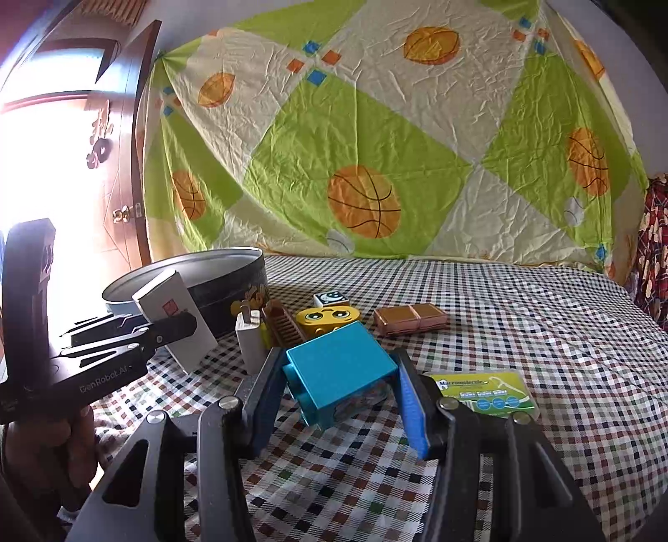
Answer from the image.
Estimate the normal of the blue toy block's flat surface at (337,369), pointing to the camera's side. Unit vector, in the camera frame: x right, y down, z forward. x=0.00, y=-0.79, z=-0.61
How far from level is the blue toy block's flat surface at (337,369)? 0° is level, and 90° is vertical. 22 degrees.
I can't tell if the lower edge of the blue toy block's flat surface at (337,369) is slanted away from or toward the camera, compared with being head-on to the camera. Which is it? Toward.
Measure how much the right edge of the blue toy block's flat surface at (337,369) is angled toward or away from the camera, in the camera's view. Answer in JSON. {"direction": "away", "degrees": 1}
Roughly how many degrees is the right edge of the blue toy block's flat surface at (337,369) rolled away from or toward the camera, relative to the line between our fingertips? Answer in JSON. {"direction": "none", "degrees": 0}
